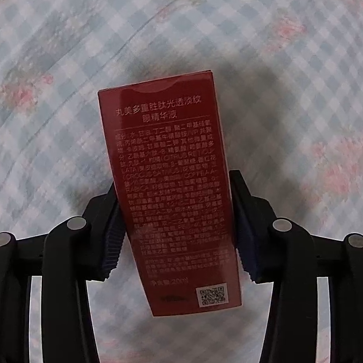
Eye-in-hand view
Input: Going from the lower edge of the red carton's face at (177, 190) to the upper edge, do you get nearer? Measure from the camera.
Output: yes
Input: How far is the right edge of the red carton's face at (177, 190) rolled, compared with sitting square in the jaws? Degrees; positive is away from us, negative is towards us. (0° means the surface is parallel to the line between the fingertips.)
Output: -1
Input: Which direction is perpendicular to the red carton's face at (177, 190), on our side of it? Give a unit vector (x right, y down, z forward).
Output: [0.00, 0.26, -0.97]
